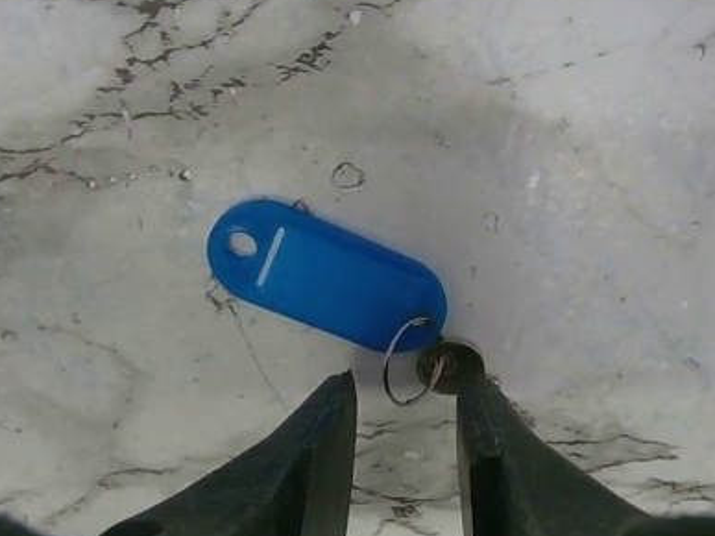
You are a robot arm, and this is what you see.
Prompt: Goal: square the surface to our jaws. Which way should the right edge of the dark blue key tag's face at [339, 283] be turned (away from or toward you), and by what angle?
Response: turn it toward me by 1 deg

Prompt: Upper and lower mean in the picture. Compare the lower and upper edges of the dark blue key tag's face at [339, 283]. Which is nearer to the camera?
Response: upper

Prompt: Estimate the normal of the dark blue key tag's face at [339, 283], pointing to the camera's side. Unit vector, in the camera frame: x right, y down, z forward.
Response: (-0.06, 0.43, -0.90)

